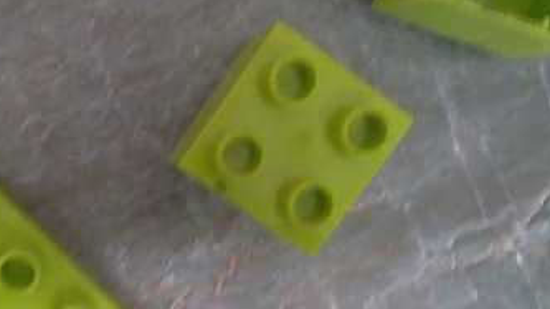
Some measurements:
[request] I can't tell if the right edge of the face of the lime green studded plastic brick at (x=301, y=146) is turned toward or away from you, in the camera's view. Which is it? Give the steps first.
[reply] Normal (right, down, forward): x=0.27, y=0.08, z=-0.96
Result: away
